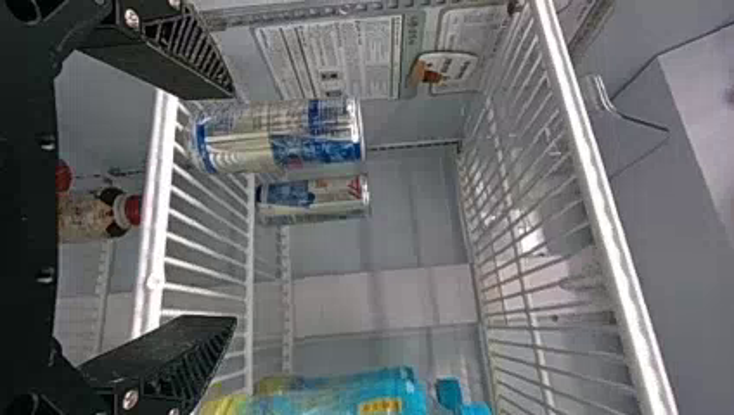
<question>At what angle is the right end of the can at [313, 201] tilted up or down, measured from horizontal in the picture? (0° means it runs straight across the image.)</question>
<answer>6° up</answer>
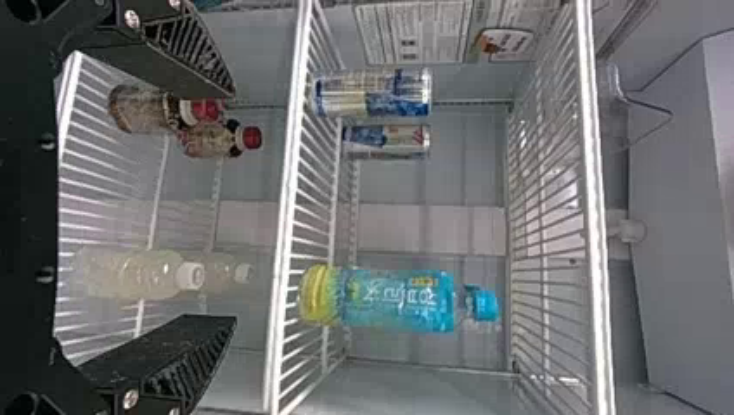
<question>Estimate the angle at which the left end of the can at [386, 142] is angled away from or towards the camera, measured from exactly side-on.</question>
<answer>5° away from the camera</answer>
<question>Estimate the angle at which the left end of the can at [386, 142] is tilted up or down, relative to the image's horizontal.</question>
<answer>1° down</answer>
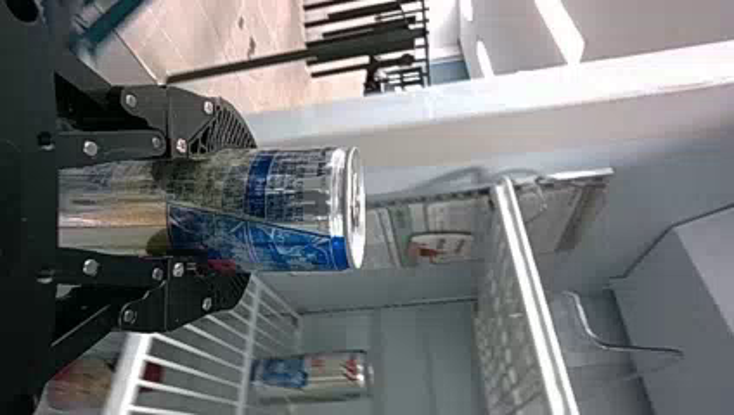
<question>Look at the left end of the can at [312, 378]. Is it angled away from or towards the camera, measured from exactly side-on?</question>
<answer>Away from the camera</answer>
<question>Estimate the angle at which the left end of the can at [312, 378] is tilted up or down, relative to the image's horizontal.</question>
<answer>6° down</answer>
